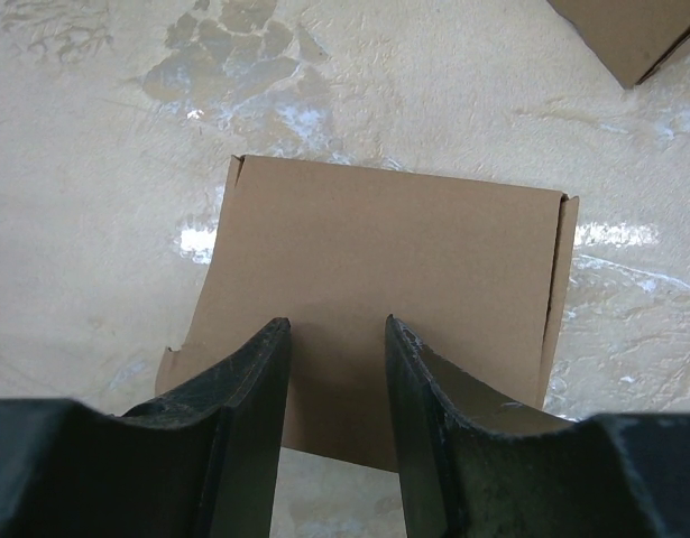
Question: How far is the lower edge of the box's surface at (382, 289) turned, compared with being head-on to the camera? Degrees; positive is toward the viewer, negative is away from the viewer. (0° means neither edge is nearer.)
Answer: 8

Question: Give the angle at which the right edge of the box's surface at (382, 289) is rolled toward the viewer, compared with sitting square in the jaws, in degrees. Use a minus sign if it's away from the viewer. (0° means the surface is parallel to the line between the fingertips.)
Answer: 8

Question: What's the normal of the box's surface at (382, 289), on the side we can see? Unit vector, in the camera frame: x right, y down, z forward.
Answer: x=-0.13, y=-0.19, z=-0.97

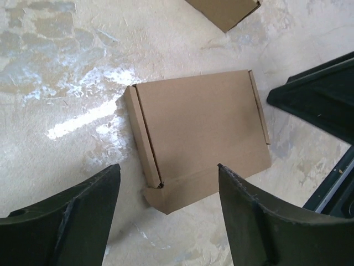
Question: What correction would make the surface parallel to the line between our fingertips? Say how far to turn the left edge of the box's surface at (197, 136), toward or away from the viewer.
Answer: turn it 26° away from the viewer

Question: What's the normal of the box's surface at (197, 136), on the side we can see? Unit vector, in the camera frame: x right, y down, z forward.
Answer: x=0.44, y=-0.11, z=-0.89

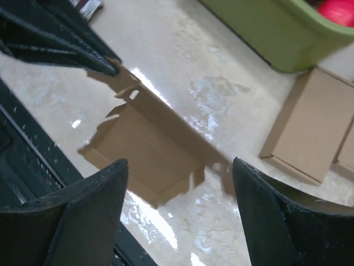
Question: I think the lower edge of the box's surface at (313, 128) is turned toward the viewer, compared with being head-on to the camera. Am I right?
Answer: yes

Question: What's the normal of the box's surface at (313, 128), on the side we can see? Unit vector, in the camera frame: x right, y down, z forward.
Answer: x=-0.02, y=-0.15, z=-0.99

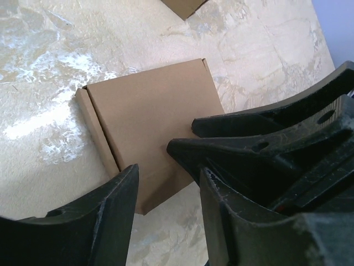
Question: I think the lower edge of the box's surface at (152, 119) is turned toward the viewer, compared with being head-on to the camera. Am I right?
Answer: yes

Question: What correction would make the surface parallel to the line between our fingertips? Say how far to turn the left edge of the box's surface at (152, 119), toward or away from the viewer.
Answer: turn it 32° away from the viewer

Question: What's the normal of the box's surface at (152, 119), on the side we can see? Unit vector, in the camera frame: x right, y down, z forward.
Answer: x=0.53, y=-0.19, z=-0.83

